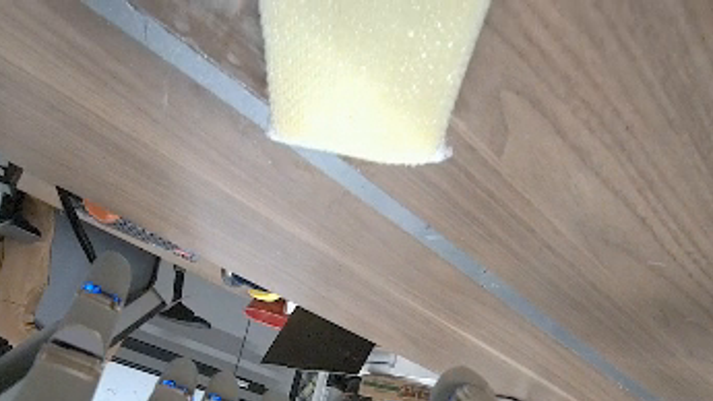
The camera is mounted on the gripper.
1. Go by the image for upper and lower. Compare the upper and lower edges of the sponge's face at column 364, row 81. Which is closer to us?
The upper edge.
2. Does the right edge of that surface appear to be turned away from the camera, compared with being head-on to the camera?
No.
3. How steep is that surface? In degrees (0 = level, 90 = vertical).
21 degrees.
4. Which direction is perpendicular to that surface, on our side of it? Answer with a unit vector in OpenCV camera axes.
(-0.17, 0.65, -0.74)
